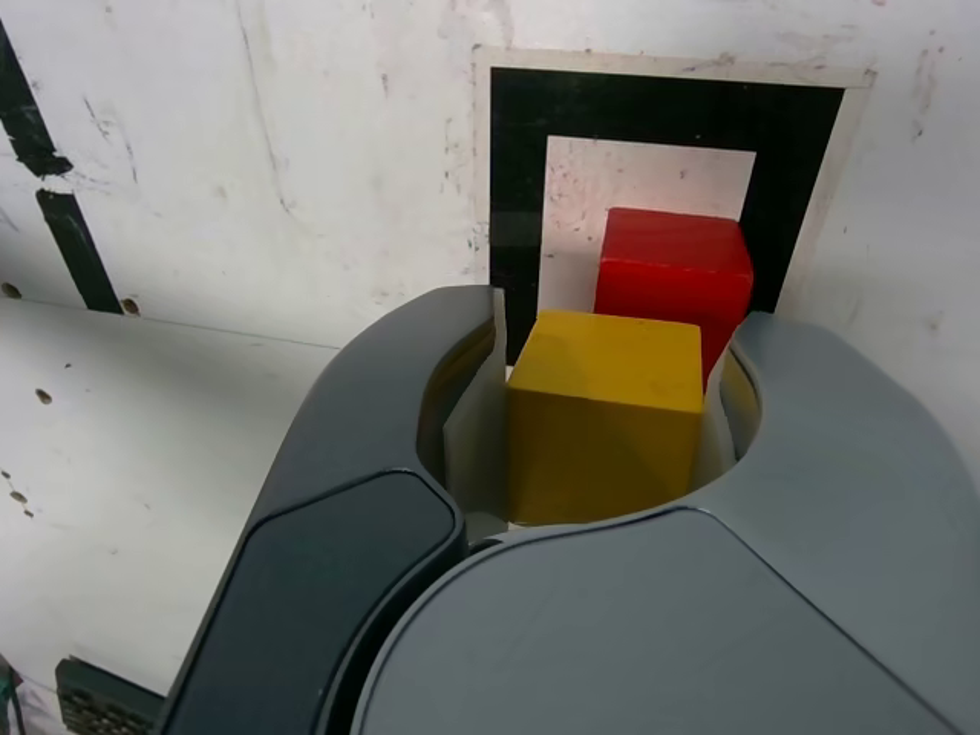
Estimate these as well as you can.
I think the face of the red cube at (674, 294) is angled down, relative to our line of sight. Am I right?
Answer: Yes
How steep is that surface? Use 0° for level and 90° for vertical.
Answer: 5°
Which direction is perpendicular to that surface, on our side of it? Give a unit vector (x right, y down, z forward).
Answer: [-0.22, 0.48, -0.85]
